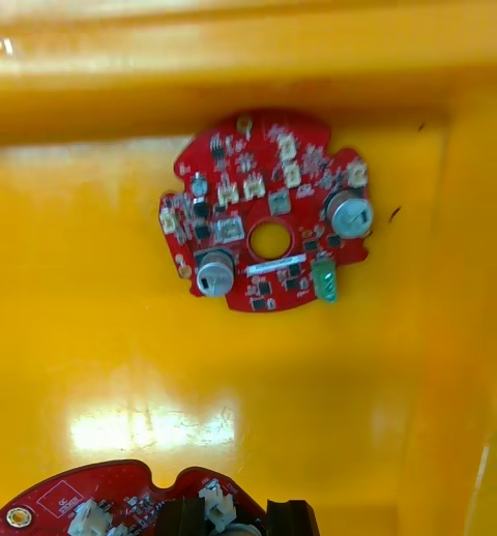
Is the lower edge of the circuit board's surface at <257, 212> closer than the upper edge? No.
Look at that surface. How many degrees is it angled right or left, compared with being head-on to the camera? 3 degrees right.
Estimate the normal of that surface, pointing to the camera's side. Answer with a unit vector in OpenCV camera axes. (0.03, 0.40, -0.91)
